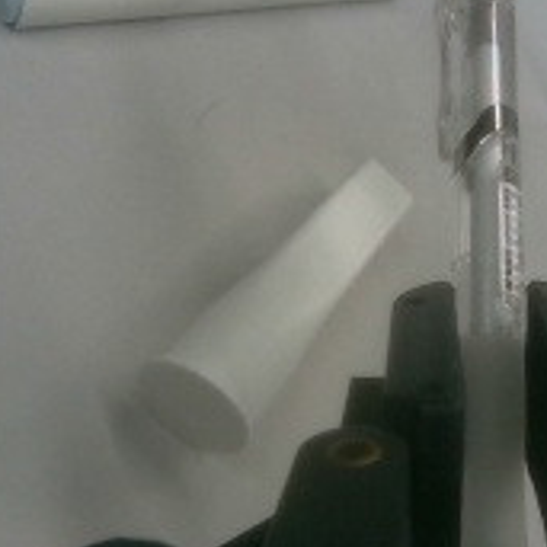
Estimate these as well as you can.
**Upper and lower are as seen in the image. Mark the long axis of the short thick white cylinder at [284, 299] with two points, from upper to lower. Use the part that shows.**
[390, 174] and [172, 432]

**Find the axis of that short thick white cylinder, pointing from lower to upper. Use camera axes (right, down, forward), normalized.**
[0.51, -0.58, 0.63]

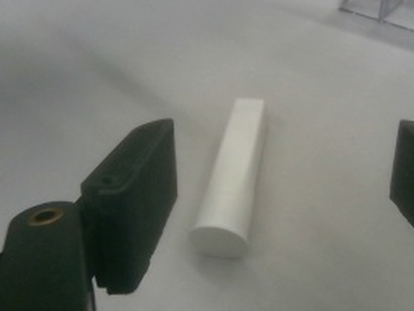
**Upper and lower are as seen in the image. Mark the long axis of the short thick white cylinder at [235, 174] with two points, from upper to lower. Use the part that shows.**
[252, 98] and [216, 256]

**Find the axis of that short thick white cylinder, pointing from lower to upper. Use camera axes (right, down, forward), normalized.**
[0.23, -0.74, 0.63]

